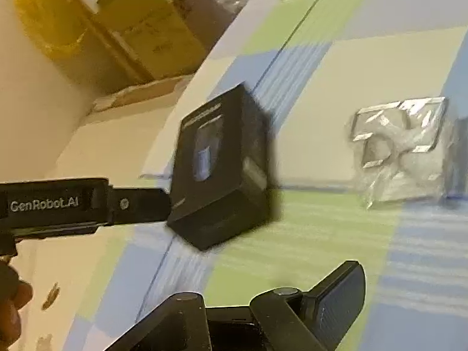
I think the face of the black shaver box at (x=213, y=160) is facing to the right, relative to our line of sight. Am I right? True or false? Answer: false
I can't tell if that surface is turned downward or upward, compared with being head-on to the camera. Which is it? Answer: up
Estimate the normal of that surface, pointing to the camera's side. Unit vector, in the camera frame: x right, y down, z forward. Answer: (-0.59, -0.55, -0.59)
